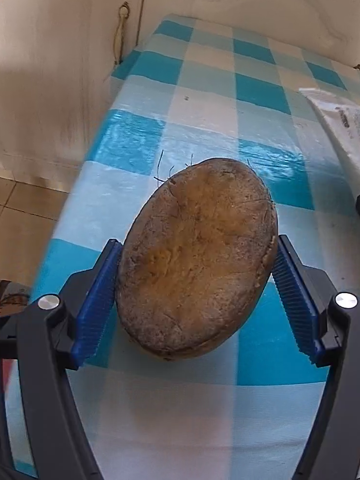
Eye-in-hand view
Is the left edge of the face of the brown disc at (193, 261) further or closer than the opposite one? Further.
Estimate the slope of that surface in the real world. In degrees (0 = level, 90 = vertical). 23 degrees.
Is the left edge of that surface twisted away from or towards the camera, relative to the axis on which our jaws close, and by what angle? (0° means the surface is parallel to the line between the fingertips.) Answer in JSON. {"direction": "away", "degrees": 11}
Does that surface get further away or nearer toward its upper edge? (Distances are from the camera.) Further away.
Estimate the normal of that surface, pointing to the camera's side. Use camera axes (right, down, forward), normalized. x=-0.23, y=-0.49, z=-0.84
